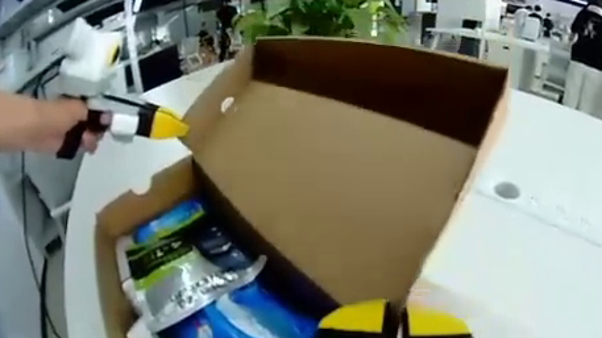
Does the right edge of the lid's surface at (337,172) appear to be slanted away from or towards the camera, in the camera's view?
Towards the camera.
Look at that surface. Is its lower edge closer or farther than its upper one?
Closer.
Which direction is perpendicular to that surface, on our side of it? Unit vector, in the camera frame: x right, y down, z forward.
[-0.50, -0.49, -0.71]
